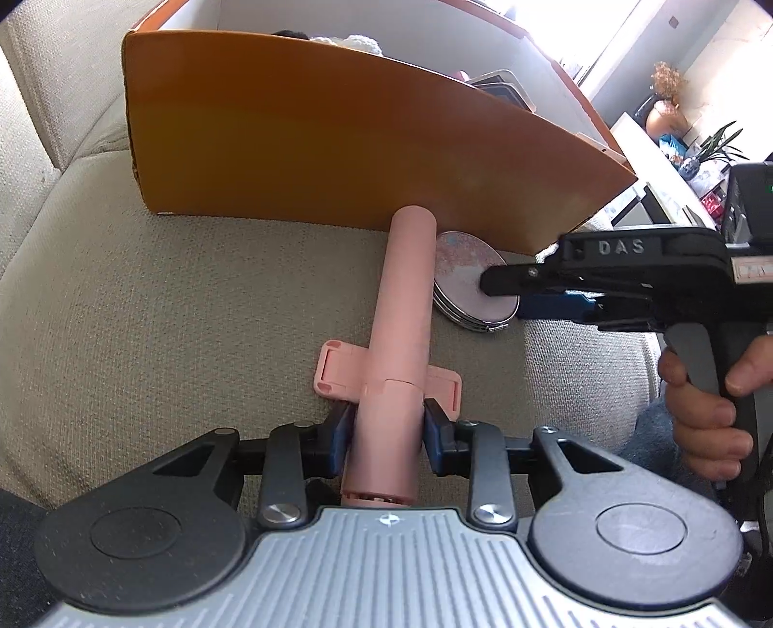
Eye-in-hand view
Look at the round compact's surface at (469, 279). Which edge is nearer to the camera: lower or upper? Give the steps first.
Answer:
Normal (right, down, forward): x=0.34, y=-0.44, z=-0.83
Result: The lower edge.
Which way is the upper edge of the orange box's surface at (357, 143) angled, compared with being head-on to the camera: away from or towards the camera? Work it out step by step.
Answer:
Normal (right, down, forward): x=0.12, y=0.92, z=-0.37
Result: Towards the camera.
